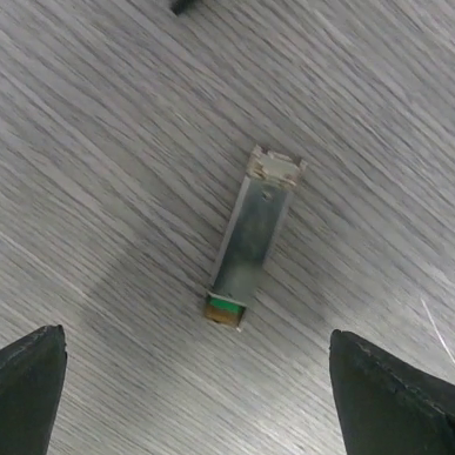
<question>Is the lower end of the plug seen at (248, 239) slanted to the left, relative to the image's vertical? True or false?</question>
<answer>True.</answer>
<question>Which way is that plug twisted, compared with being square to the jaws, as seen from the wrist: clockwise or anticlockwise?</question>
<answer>Clockwise.</answer>
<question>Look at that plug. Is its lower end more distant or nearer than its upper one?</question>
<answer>More distant.</answer>
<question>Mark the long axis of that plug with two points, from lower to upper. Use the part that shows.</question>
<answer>(219, 324) and (279, 151)</answer>
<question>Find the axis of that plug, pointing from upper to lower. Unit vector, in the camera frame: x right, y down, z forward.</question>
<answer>[-0.30, 0.92, 0.25]</answer>
